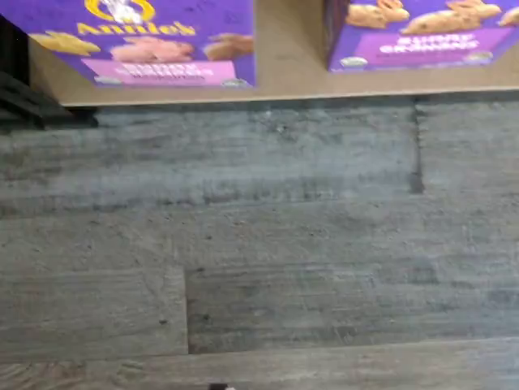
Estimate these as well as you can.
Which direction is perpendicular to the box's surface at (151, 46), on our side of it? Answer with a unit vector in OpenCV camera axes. x=0.00, y=1.00, z=-0.04
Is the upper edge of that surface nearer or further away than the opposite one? nearer
